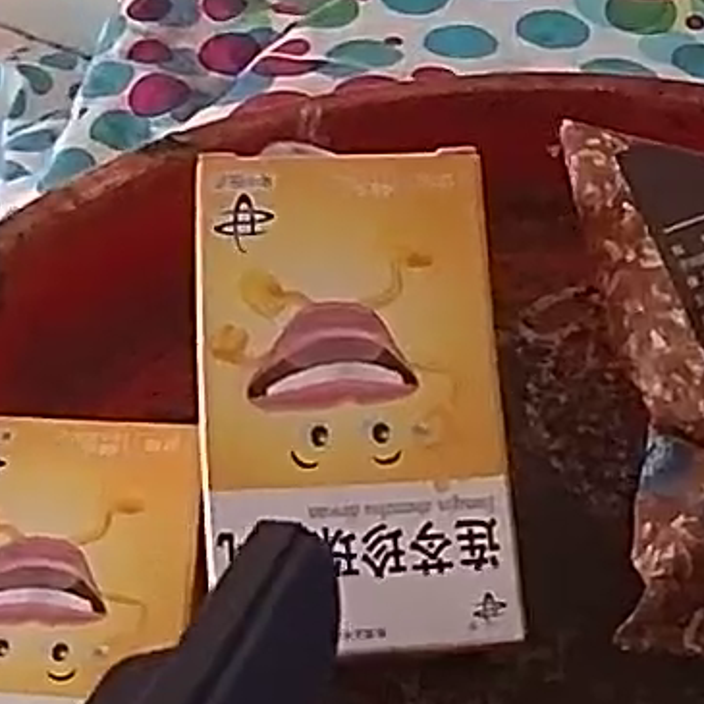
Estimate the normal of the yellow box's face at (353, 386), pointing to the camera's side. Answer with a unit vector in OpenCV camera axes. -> (0.02, -0.24, -0.97)
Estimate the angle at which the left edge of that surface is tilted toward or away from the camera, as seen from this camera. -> 1 degree toward the camera.
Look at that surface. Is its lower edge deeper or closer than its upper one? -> Closer.
